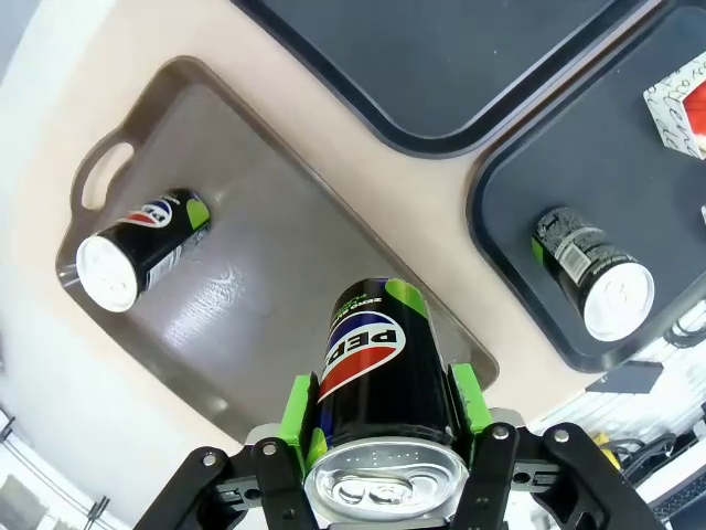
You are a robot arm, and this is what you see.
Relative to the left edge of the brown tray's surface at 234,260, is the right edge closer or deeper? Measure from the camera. Closer.
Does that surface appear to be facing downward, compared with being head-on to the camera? Yes.
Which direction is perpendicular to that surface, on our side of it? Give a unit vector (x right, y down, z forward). (-0.09, 0.44, -0.90)
